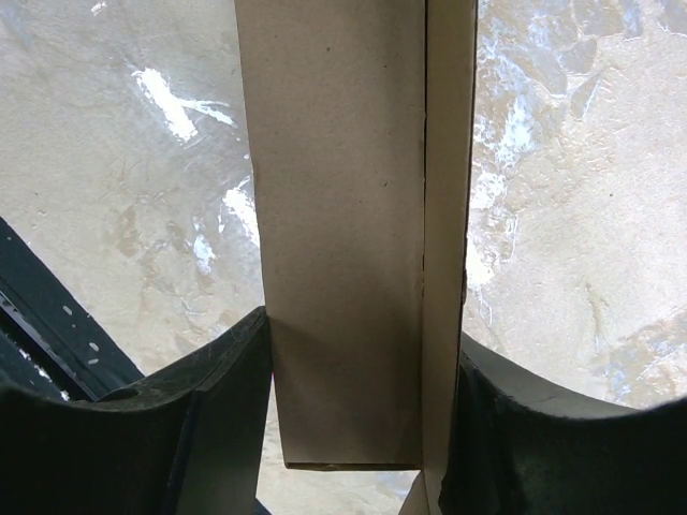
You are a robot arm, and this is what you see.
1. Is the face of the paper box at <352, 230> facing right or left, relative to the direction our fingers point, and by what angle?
Left by 5°.
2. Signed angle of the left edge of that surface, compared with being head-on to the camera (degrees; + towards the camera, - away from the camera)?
-4
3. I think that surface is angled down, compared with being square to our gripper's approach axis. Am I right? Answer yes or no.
No.
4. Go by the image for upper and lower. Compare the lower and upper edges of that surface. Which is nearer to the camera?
Upper.
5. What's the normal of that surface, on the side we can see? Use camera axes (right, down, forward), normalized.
(-0.09, 0.27, -0.96)
